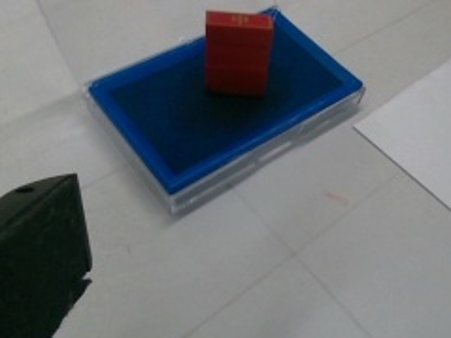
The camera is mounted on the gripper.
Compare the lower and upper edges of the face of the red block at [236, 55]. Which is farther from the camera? lower
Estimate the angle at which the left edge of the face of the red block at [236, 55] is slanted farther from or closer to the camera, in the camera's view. 2 degrees farther
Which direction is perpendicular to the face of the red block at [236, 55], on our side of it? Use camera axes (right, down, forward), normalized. x=-0.04, y=0.78, z=-0.63
